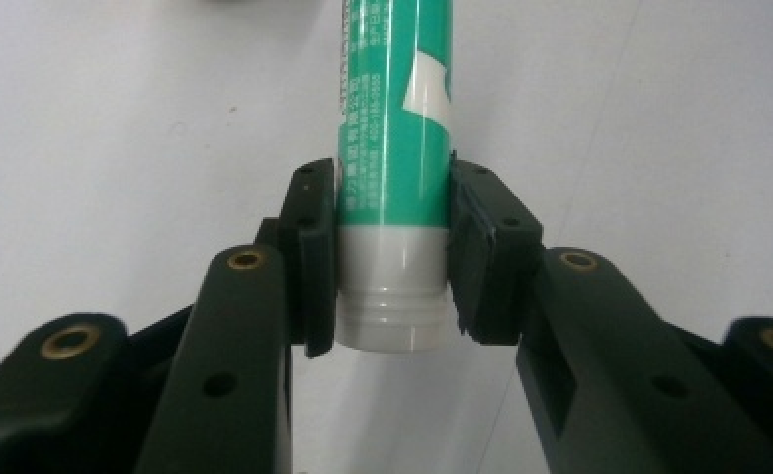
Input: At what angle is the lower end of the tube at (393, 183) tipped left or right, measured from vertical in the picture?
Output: 1 degree left
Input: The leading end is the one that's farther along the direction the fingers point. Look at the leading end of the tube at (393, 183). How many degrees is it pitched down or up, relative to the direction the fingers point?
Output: 73 degrees up
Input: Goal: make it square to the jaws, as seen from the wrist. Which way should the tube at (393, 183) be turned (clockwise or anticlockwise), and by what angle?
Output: Turn it 1 degree anticlockwise
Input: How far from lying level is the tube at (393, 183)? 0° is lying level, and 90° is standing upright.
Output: 14 degrees
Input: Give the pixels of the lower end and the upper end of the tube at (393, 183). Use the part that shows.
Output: (391, 351) and (395, 0)
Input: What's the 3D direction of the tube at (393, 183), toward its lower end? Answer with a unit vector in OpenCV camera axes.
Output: x=-0.01, y=1.00, z=0.01
